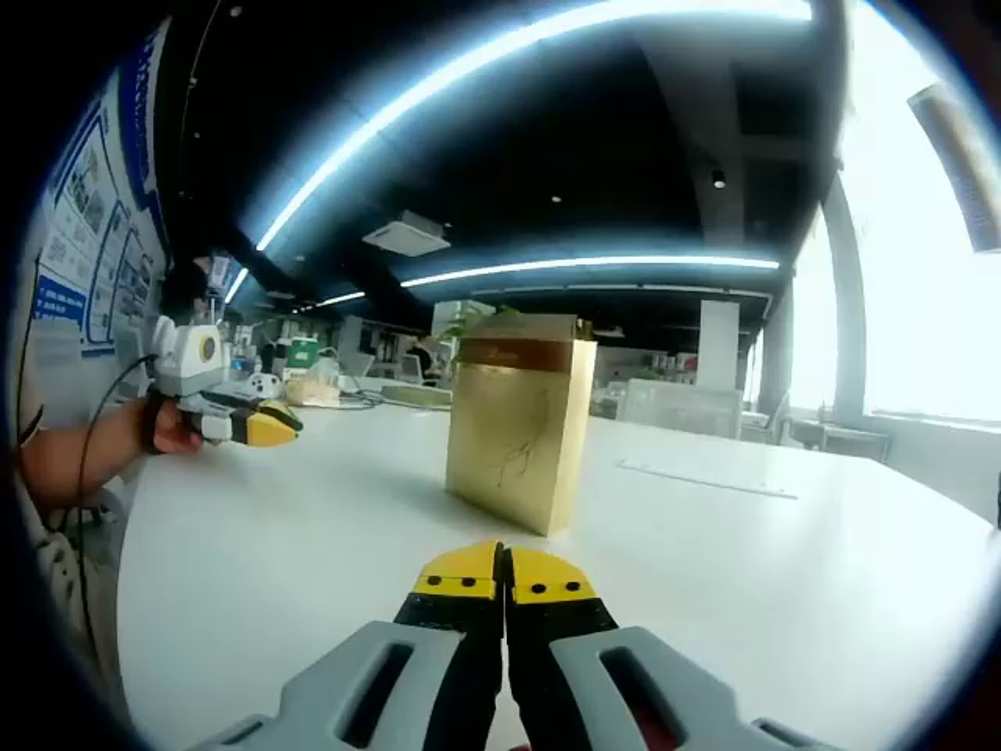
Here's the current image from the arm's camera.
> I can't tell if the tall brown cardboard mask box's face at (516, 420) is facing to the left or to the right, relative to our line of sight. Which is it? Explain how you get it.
Normal (right, down, forward): x=-0.63, y=-0.07, z=-0.78
Result: to the left
